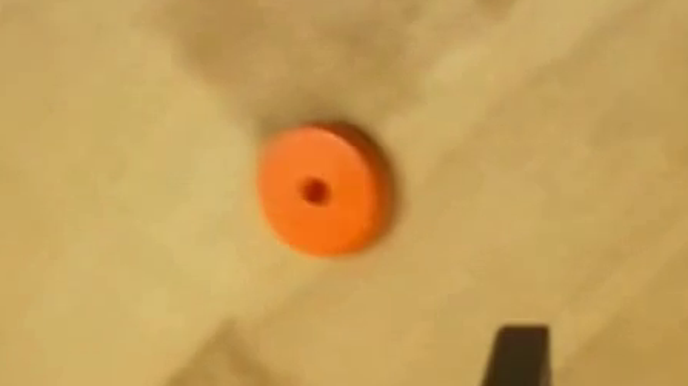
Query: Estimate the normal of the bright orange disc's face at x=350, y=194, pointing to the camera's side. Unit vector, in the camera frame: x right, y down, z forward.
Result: x=-0.42, y=0.19, z=-0.89
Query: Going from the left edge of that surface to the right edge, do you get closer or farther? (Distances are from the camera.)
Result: Closer
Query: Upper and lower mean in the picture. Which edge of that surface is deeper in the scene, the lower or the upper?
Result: Lower
